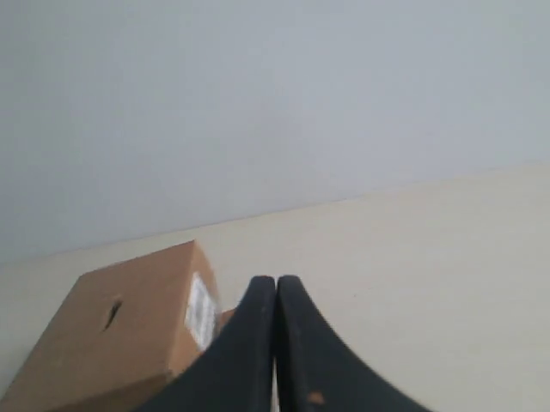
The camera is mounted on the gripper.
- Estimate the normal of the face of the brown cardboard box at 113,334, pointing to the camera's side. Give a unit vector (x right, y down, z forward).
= [-0.28, -0.87, -0.40]
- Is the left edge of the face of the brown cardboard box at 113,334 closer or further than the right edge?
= Further.
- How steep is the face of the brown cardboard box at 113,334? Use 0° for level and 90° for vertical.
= 1 degree.
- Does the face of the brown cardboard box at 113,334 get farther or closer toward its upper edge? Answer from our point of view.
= Farther.
